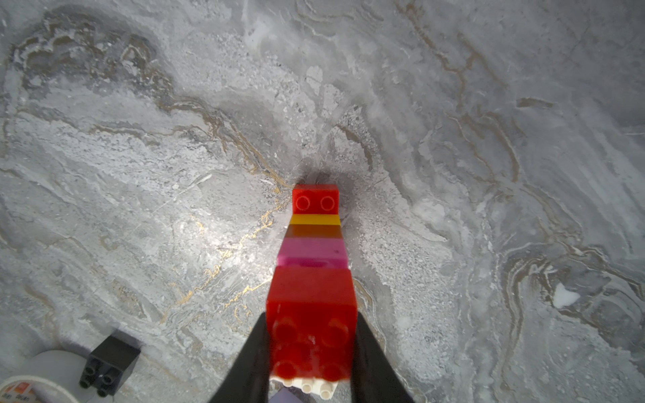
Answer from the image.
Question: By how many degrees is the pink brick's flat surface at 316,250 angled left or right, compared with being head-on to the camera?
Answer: Right by 3 degrees.

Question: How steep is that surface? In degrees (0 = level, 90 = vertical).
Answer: 85 degrees.

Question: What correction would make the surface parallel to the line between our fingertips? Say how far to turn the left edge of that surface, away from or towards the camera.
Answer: Turn it away from the camera by 1 degree.

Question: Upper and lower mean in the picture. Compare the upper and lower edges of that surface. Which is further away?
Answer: Upper.

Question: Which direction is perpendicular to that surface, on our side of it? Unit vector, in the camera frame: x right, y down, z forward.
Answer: [0.03, -0.94, -0.35]

